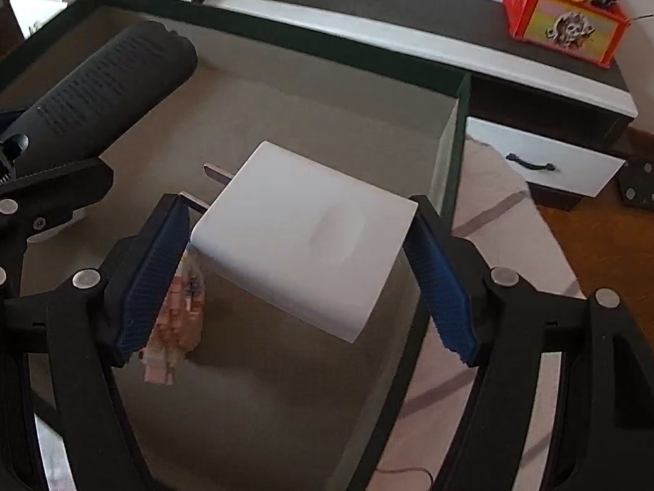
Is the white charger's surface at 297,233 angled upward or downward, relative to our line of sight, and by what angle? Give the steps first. Normal (right, down, forward): x=0.06, y=-0.38, z=-0.92
Result: Up by 24 degrees
